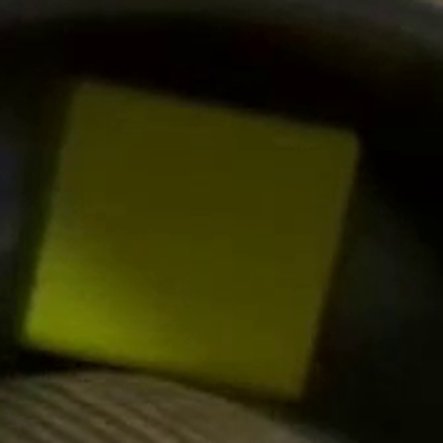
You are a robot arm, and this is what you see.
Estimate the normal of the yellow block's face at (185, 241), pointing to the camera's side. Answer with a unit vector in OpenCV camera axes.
[0.20, 0.06, -0.98]
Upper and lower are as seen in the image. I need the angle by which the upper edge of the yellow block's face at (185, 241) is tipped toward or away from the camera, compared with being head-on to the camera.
4 deg toward the camera
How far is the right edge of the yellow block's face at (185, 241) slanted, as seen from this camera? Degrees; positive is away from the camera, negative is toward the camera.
11
